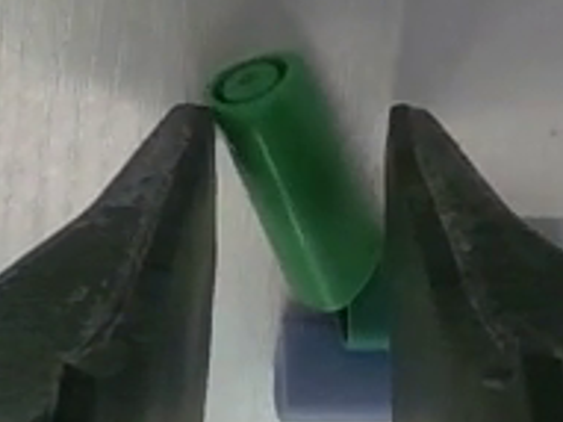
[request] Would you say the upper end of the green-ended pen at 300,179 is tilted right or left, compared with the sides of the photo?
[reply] Left
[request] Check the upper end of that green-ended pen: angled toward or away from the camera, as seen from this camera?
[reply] Toward
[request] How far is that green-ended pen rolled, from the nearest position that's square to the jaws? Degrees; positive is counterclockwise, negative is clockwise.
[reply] 22
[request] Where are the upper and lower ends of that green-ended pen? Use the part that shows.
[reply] 250,57 and 350,303
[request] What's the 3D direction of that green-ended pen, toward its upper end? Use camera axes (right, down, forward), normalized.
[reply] [-0.34, -0.79, -0.51]
